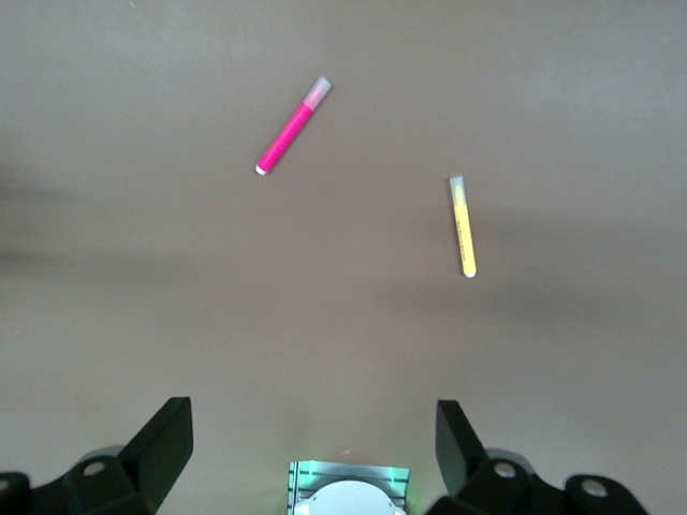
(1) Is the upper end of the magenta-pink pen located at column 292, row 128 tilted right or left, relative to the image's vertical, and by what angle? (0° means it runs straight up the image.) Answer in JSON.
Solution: {"direction": "right", "degrees": 36}
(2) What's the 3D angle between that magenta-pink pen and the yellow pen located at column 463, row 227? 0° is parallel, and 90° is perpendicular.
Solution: 52 degrees
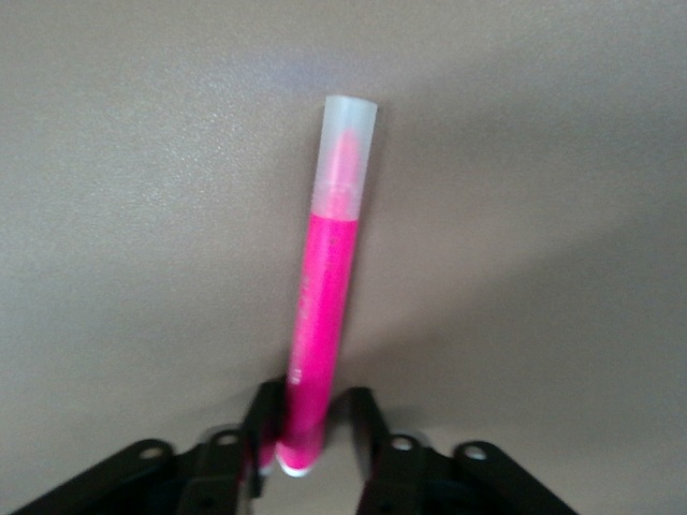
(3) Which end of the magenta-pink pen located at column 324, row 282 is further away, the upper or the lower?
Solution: the lower end
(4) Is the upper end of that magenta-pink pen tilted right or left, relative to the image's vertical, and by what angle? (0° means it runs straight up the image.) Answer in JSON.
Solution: {"direction": "right", "degrees": 8}
